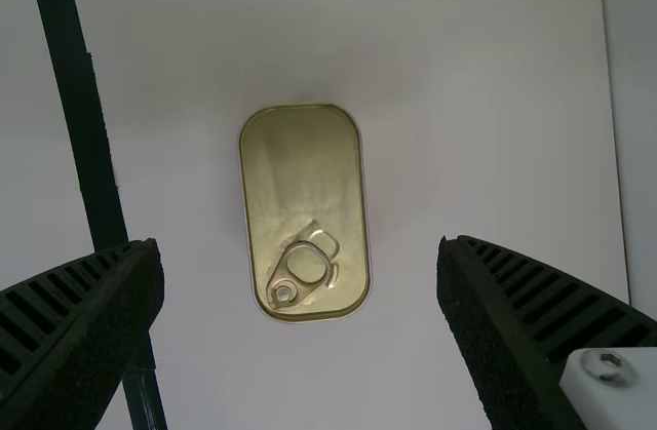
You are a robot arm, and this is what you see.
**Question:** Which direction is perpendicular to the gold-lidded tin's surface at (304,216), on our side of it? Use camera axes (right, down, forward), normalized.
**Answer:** x=0.09, y=0.10, z=-0.99

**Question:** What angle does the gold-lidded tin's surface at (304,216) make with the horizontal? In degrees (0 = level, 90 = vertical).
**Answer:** 3°

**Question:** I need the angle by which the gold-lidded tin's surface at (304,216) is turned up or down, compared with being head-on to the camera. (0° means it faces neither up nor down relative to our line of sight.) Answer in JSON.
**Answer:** {"direction": "down", "degrees": 6}

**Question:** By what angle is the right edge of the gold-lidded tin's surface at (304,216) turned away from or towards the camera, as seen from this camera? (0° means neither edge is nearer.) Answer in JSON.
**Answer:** {"direction": "away", "degrees": 2}

